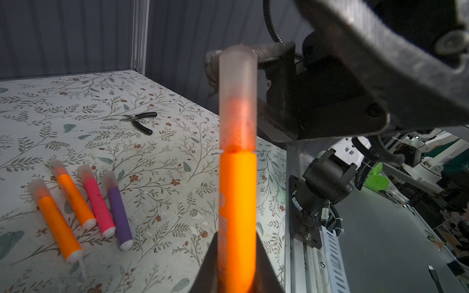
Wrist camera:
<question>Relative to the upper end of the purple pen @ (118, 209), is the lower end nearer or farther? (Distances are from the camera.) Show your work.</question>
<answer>Ends: lower (127, 249); upper (109, 171)
Axis, upper to lower (right, down, forward): (0.58, 0.62, -0.53)
Result: nearer</answer>
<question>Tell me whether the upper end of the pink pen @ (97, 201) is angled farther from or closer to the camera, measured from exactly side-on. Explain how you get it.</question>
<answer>Ends: upper (83, 164); lower (110, 236)
Axis, lower to upper (right, down, forward): (-0.67, -0.61, 0.43)
Result: farther</answer>
